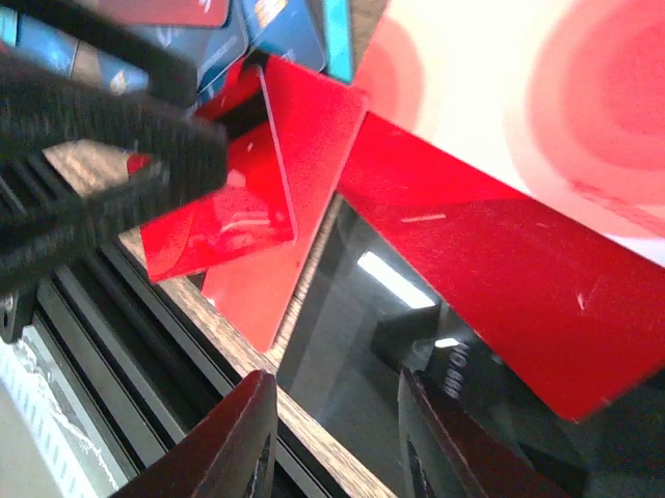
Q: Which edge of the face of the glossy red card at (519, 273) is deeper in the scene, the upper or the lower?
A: Lower.
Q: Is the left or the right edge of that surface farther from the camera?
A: Left.
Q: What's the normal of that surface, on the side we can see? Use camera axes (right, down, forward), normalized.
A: (-0.57, 0.09, -0.81)
